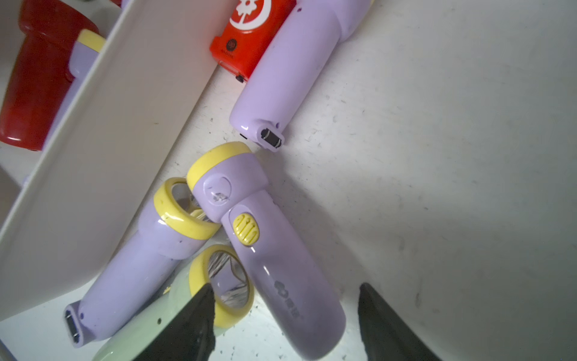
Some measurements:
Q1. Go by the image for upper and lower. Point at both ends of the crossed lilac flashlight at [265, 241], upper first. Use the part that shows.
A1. [209, 151] and [332, 348]

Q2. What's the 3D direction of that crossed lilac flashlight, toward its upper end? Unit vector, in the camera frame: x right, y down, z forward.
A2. (-0.58, -0.80, 0.14)

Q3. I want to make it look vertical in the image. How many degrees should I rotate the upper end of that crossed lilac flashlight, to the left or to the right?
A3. Turn it 32° to the right.

